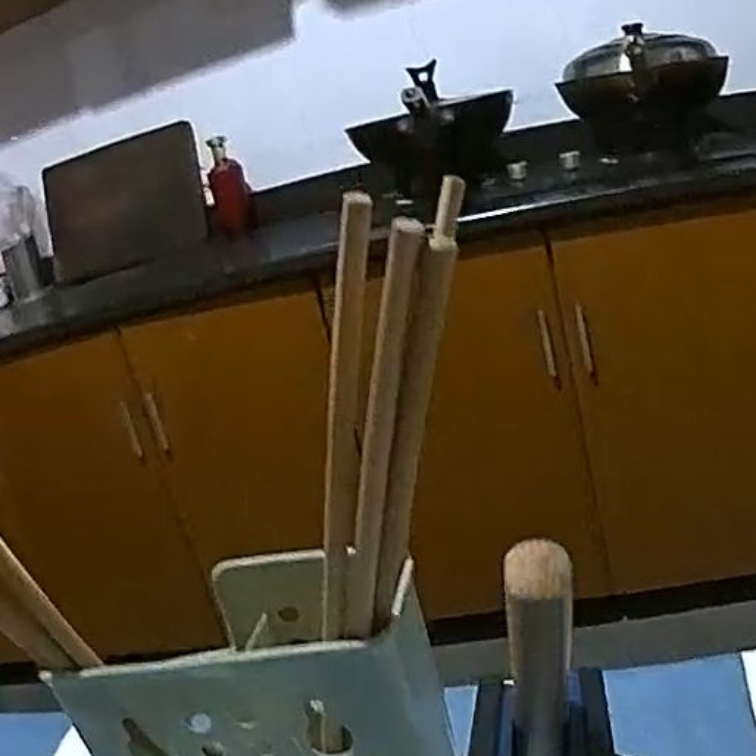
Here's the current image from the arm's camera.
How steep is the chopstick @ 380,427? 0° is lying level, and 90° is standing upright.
66°.
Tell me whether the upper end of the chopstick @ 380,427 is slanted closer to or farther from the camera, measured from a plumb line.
Closer to the camera.
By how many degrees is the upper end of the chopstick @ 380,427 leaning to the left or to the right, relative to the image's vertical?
7° to the right.
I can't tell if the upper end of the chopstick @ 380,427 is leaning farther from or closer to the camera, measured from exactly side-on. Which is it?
Closer to the camera.
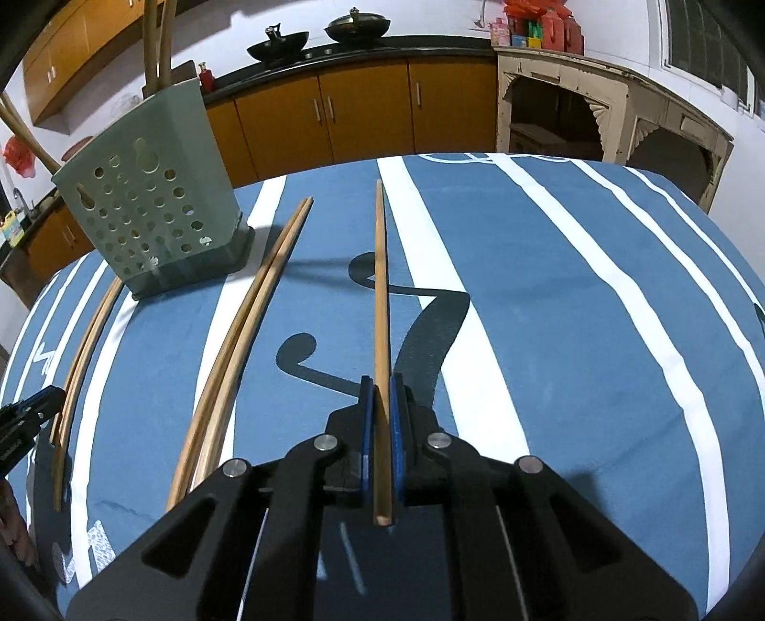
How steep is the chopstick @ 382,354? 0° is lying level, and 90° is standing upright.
1°.
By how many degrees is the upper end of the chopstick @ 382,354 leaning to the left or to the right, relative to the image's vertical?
1° to the left.
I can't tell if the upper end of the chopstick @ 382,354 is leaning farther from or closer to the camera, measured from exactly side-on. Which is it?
Farther from the camera.
